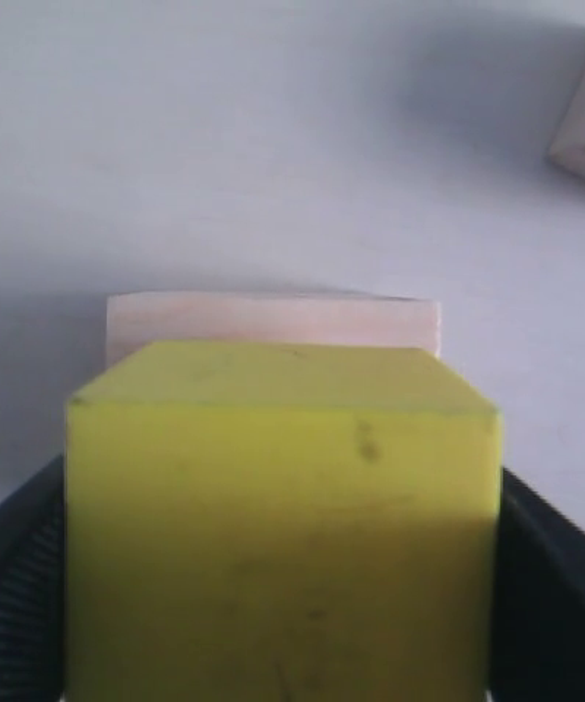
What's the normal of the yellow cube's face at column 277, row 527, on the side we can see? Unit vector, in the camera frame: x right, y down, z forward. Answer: (0.02, 0.16, -0.99)
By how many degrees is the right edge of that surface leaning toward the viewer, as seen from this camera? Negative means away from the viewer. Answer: 0
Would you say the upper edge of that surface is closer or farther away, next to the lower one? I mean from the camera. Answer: Closer
